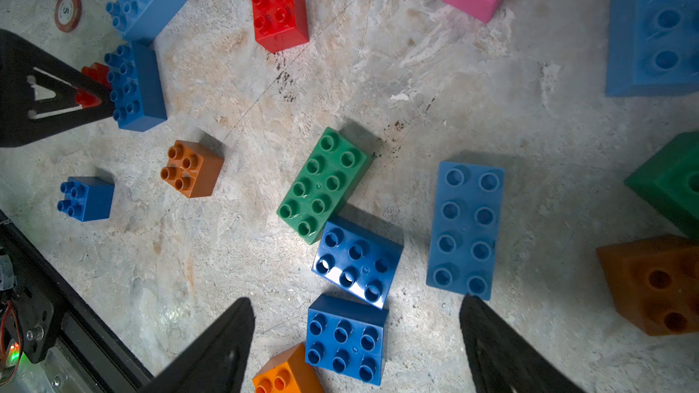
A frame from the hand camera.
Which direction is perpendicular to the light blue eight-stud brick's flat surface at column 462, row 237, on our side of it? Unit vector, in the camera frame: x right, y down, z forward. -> (-0.31, 0.05, -0.95)
